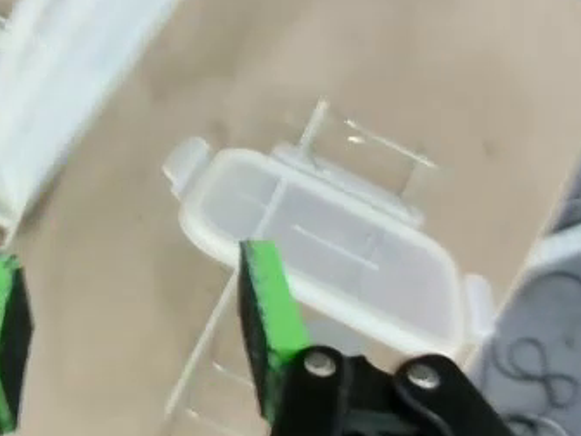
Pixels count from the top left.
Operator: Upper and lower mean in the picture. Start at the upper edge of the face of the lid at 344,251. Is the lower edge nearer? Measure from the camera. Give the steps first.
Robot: Normal (right, down, forward): (0.43, -0.80, -0.42)
Result: Yes.
